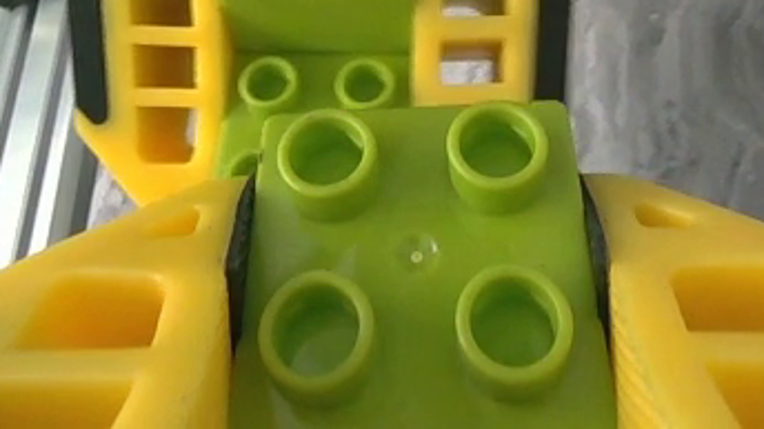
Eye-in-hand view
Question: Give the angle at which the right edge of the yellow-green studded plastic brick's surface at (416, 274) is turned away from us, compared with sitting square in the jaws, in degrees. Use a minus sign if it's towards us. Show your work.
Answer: Normal (right, down, forward): (-0.10, -0.44, -0.89)
Line between the fingertips: (1.00, -0.01, -0.04)
Result: -3

